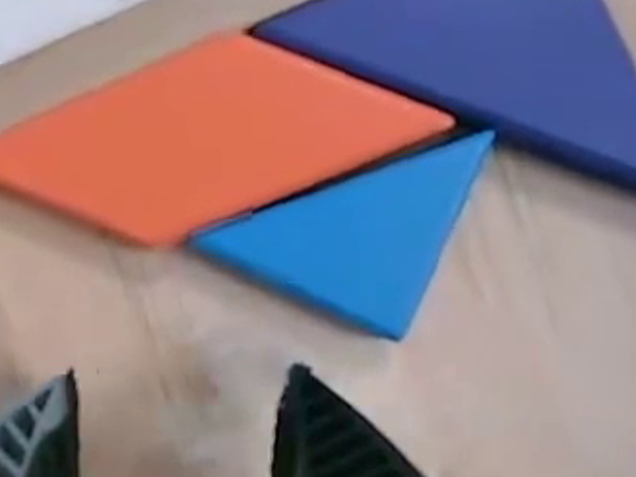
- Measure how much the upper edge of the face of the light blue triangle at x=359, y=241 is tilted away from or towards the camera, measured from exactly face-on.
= 3° away
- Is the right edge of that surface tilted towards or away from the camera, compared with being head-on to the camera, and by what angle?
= 9° away
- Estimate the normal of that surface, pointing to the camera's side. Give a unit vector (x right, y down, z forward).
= [0.12, -0.06, -0.99]
